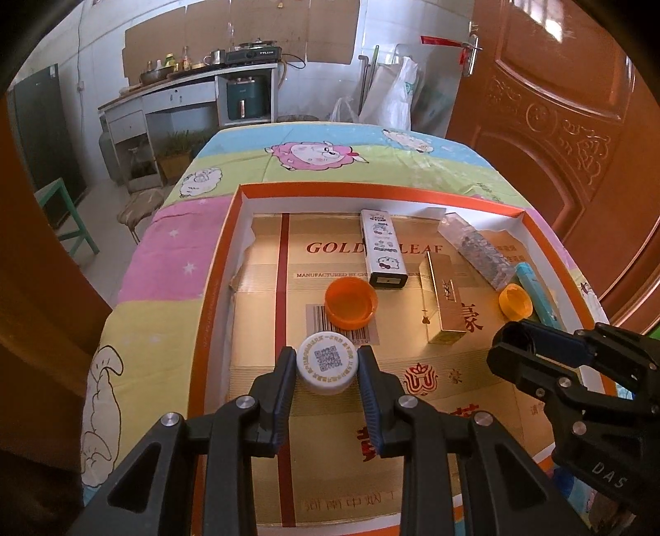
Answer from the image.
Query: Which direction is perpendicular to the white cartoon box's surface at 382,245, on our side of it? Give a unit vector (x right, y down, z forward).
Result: x=0.07, y=-0.71, z=-0.70
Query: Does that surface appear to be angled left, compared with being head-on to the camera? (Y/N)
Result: N
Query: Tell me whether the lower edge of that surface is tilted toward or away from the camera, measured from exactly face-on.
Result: toward the camera
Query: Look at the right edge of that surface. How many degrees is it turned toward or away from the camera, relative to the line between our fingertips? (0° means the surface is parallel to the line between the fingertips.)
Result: 3° away from the camera
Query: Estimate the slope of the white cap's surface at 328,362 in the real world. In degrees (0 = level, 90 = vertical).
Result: 5°
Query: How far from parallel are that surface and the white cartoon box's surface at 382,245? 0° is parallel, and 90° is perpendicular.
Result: 8°
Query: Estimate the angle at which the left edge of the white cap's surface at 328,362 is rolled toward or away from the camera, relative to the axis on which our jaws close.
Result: 3° toward the camera
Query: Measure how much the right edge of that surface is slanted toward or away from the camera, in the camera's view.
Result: 5° away from the camera
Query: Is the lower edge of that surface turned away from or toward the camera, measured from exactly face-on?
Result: toward the camera
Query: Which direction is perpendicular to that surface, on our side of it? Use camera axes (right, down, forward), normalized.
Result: x=0.08, y=-0.61, z=-0.79
